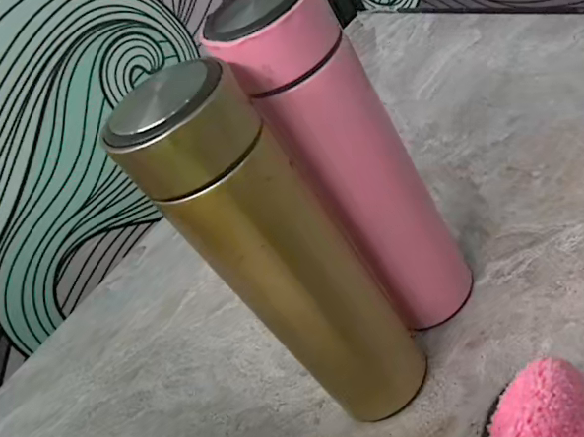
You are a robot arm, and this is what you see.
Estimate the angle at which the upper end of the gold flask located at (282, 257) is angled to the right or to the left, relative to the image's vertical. Left by 39°
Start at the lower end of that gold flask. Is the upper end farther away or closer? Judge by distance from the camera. Closer
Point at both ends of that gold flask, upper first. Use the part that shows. (142, 82) and (402, 408)
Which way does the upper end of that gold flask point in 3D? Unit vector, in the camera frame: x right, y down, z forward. x=-0.51, y=-0.69, z=-0.52
